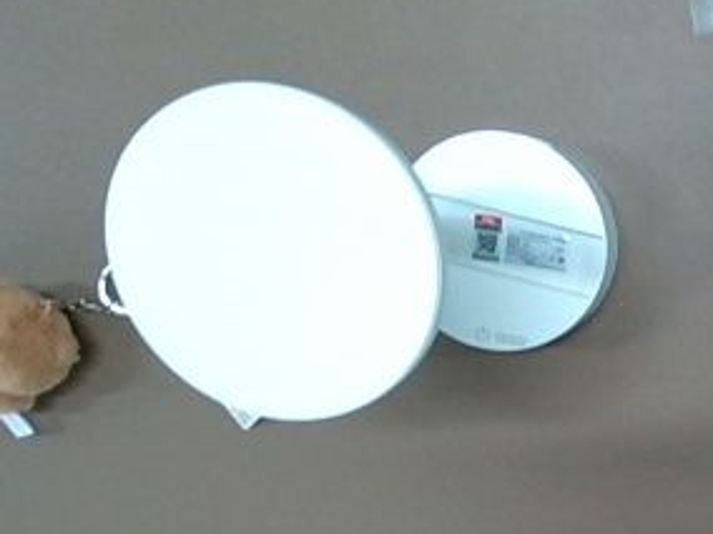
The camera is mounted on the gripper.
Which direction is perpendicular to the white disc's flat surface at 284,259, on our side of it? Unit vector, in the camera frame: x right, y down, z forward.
(-0.39, 0.08, -0.92)
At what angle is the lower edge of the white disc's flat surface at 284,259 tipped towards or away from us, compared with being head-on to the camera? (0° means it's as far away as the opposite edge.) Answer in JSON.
{"direction": "away", "degrees": 5}
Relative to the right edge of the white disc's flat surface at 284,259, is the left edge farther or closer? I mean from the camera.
farther
